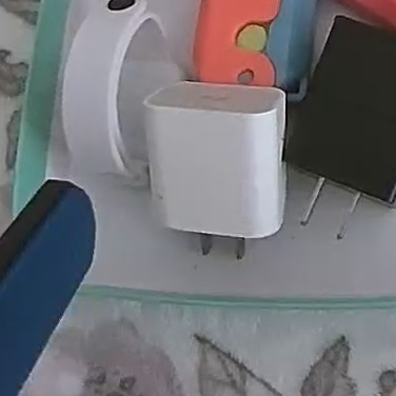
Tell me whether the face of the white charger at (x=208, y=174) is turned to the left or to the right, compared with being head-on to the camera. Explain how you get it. Normal (right, down, forward): [-0.26, 0.44, -0.86]
Result: left
